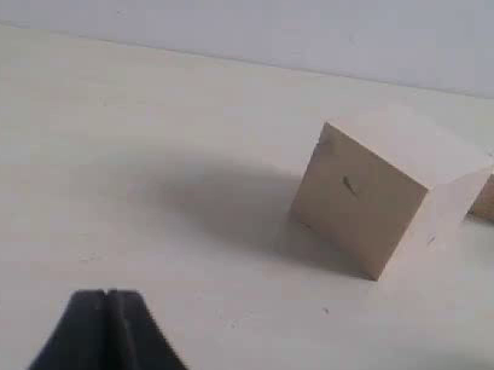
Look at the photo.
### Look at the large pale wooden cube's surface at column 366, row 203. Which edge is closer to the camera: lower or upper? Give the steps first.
Normal (right, down, forward): [-0.74, 0.22, -0.63]
Result: the upper edge

